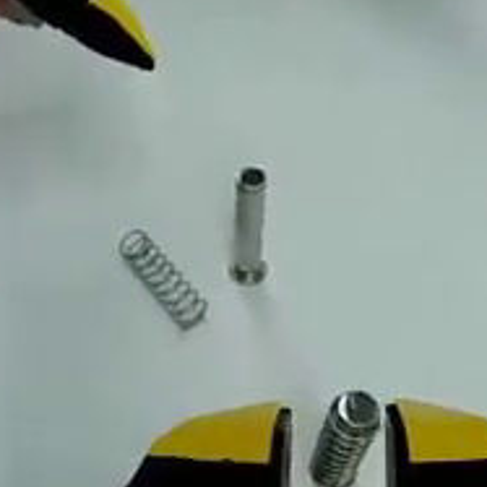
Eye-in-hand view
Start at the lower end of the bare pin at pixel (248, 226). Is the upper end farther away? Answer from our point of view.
no

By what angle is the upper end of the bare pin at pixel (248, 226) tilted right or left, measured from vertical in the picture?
3° right

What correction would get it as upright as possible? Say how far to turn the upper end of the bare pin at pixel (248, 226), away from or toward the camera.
turn it 3° away from the camera

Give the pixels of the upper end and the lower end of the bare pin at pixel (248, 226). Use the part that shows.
(251, 167) and (245, 285)

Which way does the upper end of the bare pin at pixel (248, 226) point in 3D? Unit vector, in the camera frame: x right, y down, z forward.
x=0.03, y=-0.65, z=-0.76

